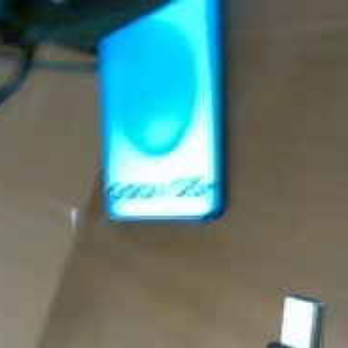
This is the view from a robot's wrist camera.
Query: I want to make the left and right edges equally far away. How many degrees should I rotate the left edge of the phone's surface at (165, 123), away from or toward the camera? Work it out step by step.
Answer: Normal (right, down, forward): (-0.73, -0.05, -0.68)
Result: Turn it toward the camera by 48°.
